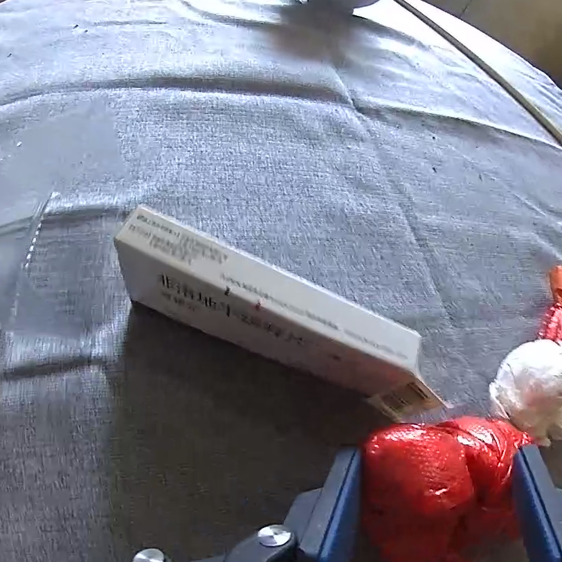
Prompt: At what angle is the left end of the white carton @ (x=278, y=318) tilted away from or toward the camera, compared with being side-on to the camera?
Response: 0 degrees.

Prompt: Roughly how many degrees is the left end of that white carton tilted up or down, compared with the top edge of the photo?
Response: Up by 26 degrees.

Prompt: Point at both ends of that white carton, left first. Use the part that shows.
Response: (x=115, y=237) and (x=447, y=396)

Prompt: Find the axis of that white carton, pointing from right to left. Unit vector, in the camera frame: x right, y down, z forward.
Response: [-0.90, -0.44, 0.03]

